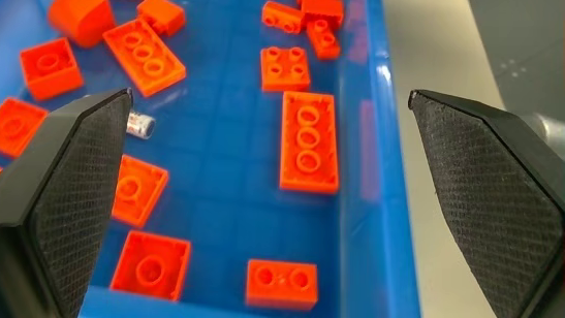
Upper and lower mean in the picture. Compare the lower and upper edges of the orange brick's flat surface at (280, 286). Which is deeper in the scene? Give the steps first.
Normal (right, down, forward): [0.12, -0.48, -0.87]
Result: the upper edge

